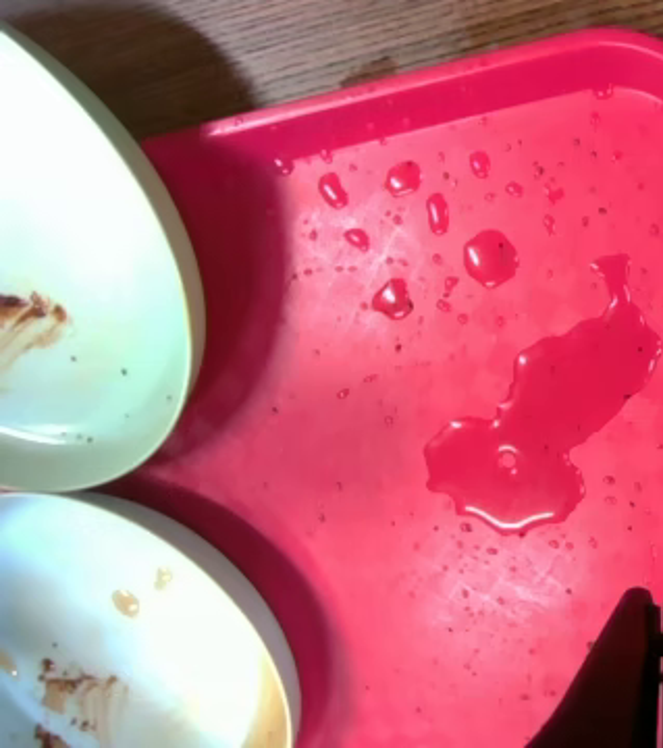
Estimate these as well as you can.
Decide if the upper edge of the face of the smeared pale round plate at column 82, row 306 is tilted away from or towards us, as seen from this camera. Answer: Towards us.
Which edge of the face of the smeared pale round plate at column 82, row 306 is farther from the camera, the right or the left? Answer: The left edge.
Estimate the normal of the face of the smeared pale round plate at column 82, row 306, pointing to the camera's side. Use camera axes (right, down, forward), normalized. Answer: x=-0.49, y=0.35, z=-0.80
